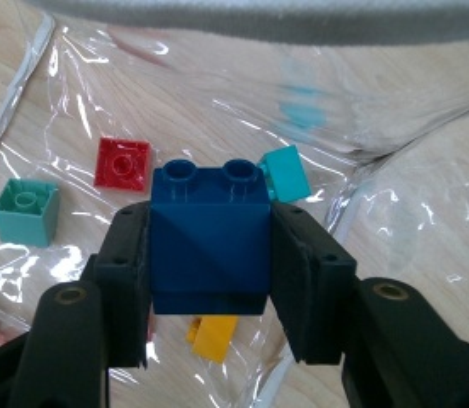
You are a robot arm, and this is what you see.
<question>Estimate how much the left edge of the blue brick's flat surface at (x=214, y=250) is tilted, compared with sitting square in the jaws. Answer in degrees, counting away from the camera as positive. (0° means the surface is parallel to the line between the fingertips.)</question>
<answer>2</answer>
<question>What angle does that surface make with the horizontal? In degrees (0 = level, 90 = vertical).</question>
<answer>8 degrees</answer>
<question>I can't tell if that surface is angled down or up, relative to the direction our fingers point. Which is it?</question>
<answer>up</answer>
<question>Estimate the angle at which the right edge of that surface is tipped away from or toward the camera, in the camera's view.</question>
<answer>away by 4 degrees</answer>
